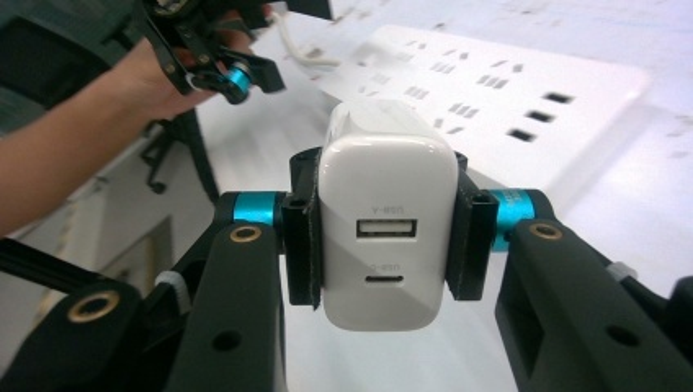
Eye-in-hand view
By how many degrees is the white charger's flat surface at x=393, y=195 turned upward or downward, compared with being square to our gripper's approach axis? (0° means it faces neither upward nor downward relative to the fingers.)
Downward by 3°
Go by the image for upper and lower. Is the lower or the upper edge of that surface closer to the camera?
The upper edge
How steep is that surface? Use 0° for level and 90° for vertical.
64°
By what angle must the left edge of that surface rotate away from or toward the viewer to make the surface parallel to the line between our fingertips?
Turn it toward the viewer by 2°
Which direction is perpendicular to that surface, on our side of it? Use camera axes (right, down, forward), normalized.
x=-0.02, y=0.36, z=-0.93
